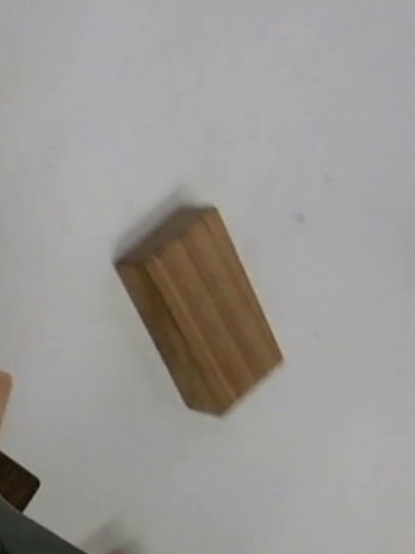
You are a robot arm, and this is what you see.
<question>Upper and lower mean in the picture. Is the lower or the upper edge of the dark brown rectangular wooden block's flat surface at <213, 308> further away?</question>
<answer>Lower</answer>
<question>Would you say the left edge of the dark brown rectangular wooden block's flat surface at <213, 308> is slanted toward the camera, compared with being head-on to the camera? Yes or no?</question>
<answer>Yes</answer>
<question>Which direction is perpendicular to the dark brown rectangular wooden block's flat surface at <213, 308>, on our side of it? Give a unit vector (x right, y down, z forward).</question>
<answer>[0.69, 0.08, -0.72]</answer>
